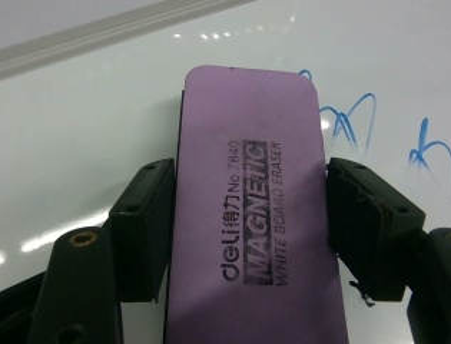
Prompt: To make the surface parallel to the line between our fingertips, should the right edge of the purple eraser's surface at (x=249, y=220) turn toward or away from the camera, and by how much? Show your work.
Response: Normal (right, down, forward): [0.11, -0.40, -0.91]
Line between the fingertips: [1.00, 0.00, 0.01]
Result: turn it toward the camera by 5 degrees

